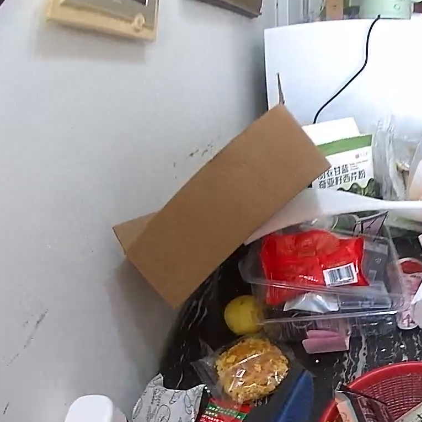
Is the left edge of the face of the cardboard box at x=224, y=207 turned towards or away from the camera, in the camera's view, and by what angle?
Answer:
Away by 7°.
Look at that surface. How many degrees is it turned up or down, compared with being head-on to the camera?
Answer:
Down by 9°.
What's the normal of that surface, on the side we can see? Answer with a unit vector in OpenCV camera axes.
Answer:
[-0.16, 0.17, -0.97]
